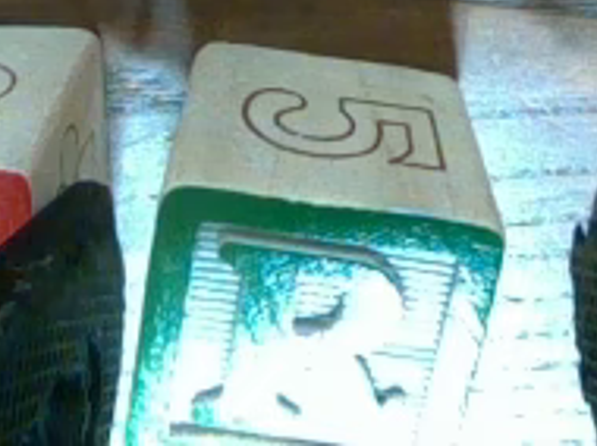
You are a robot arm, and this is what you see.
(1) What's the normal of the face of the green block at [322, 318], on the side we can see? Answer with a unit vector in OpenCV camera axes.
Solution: (0.01, 0.51, -0.86)
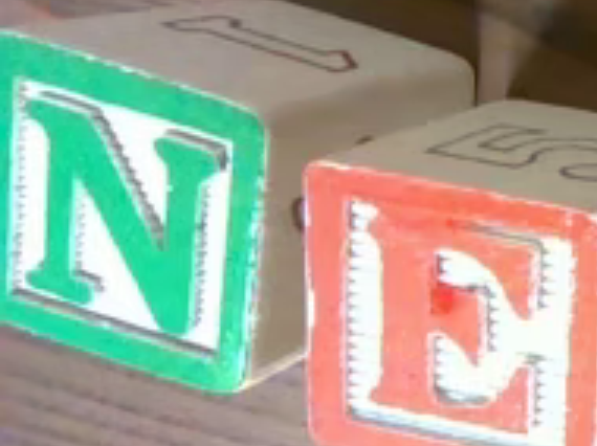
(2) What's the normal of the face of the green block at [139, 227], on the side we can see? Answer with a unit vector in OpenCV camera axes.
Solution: (-0.66, 0.27, -0.70)
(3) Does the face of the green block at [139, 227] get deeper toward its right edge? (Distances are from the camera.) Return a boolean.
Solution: false
